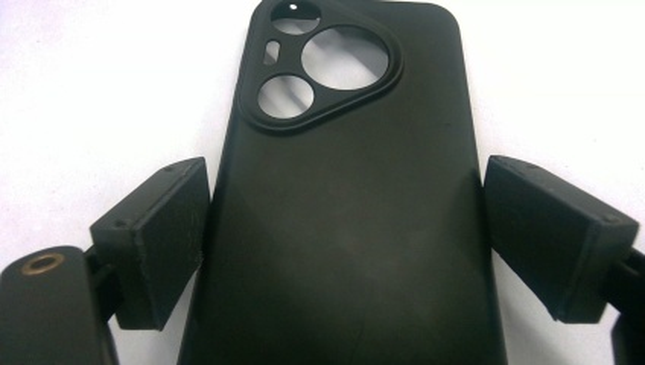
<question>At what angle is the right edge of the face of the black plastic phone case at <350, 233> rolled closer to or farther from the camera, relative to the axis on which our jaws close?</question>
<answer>Closer by 1°.</answer>
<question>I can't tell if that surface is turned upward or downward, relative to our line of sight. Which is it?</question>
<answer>Up.</answer>
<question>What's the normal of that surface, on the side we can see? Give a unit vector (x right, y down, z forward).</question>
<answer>[0.00, -0.41, -0.91]</answer>
